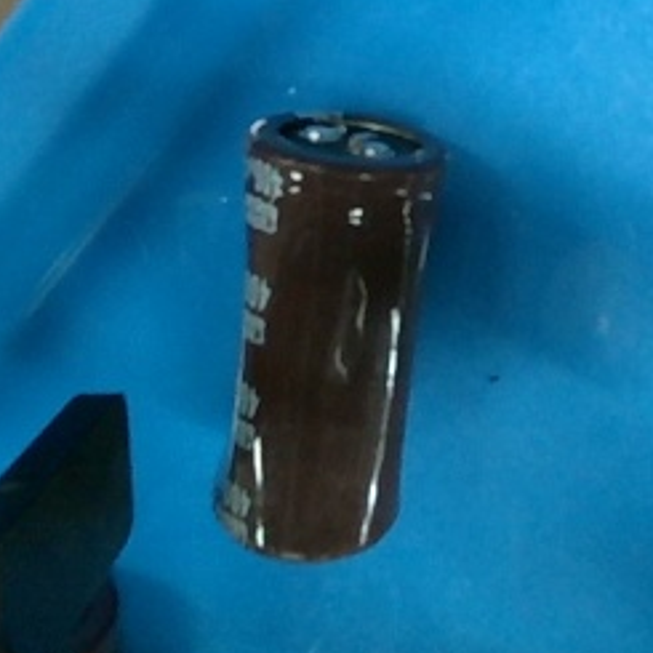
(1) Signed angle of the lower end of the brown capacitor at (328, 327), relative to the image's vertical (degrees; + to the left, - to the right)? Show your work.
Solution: Ends: lower (306, 561); upper (348, 114)
Result: 5
